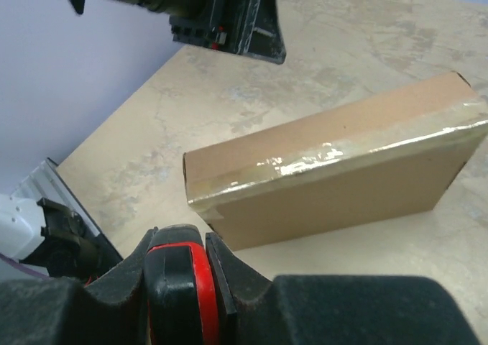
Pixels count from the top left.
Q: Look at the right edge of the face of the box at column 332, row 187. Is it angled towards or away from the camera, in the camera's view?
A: Away from the camera
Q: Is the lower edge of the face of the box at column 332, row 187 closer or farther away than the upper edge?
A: Farther away
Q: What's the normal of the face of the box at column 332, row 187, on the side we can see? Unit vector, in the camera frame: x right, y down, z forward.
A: (0.18, 0.84, -0.52)
